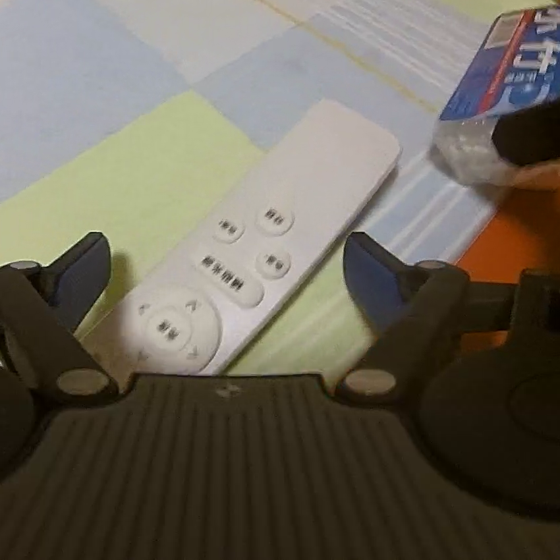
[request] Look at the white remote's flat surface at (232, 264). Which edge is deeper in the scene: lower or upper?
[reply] Upper.
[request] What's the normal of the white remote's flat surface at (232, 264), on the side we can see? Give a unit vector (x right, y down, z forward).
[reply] (-0.01, -0.29, -0.96)
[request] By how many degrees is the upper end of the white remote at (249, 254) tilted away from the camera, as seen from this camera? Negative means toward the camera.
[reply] 15
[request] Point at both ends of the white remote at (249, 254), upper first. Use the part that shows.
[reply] (373, 117) and (118, 383)
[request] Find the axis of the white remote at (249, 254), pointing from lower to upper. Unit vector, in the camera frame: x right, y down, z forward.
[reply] (0.65, -0.73, 0.22)
